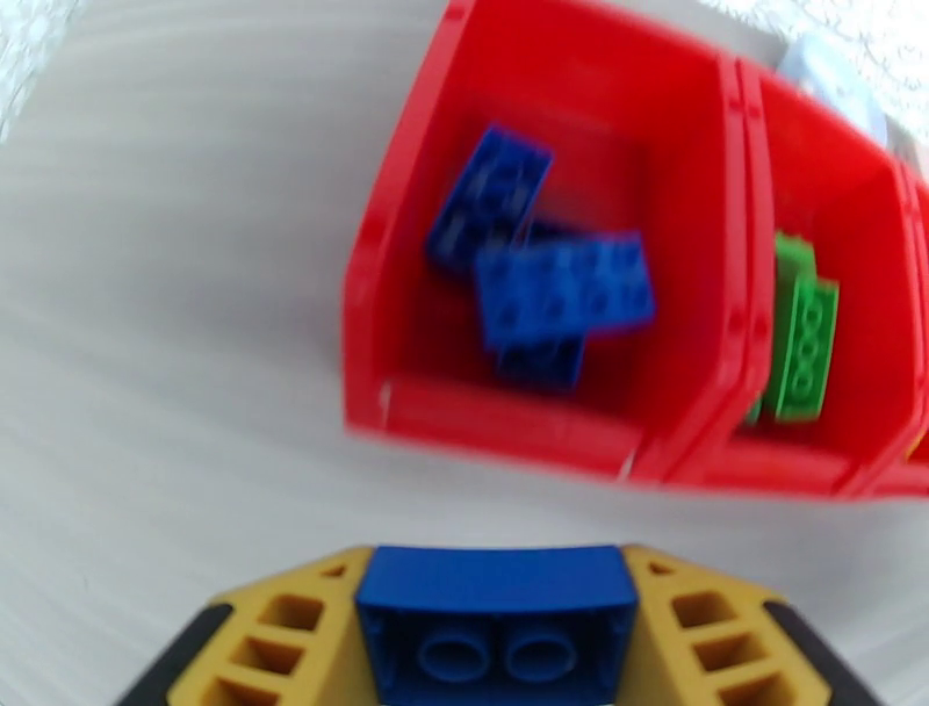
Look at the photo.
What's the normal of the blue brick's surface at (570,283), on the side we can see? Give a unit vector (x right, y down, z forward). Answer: [0.07, -0.06, -1.00]
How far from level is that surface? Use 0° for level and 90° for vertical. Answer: 4°.
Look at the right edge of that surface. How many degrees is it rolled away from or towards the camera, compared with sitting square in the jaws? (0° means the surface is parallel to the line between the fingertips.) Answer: Away by 6°.
